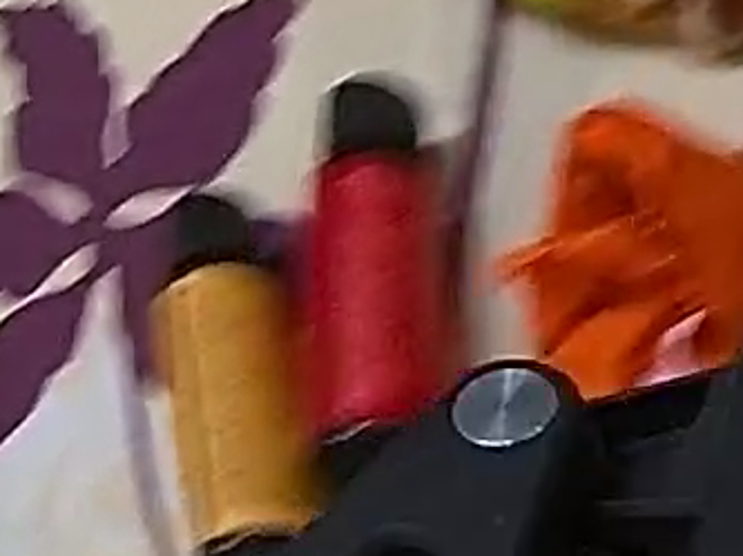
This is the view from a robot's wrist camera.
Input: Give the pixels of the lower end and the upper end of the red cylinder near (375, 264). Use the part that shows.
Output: (381, 449) and (381, 78)
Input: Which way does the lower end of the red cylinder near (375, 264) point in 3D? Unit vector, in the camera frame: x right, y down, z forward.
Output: [-0.05, 0.82, -0.57]
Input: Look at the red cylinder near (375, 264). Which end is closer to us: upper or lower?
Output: the lower end
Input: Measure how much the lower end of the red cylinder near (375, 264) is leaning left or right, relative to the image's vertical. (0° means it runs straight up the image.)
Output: 0 deg
